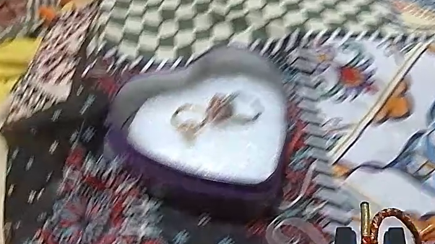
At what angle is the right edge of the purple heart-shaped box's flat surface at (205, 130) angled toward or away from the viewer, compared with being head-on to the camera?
toward the viewer by 7°
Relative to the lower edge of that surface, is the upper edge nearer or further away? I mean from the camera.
further away
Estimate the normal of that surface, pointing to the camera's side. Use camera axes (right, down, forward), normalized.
x=-0.06, y=-0.68, z=-0.73
